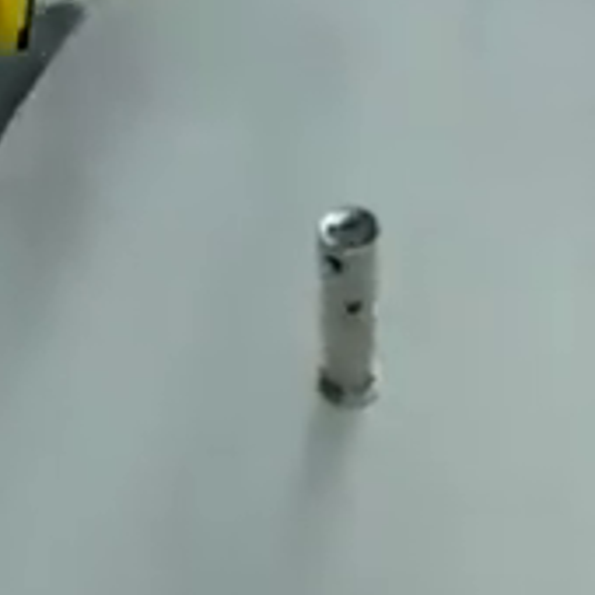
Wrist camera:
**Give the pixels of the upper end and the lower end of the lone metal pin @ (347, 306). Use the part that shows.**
(349, 208) and (348, 404)

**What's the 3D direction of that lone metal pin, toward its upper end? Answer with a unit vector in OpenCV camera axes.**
[-0.06, -0.62, -0.78]

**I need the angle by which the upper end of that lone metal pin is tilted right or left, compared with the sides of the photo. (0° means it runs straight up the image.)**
0°

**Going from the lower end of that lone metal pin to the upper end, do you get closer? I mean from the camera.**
yes

